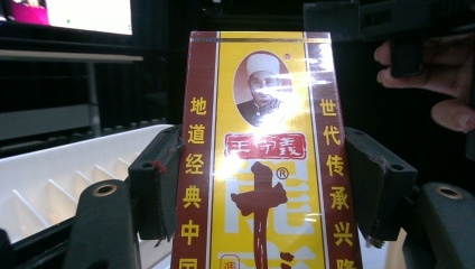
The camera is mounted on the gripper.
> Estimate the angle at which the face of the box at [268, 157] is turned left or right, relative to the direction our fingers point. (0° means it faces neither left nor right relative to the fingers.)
Left by 2°
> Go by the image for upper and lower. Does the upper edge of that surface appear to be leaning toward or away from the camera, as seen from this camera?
Away from the camera
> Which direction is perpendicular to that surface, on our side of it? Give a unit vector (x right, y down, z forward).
[-0.03, -0.34, -0.94]
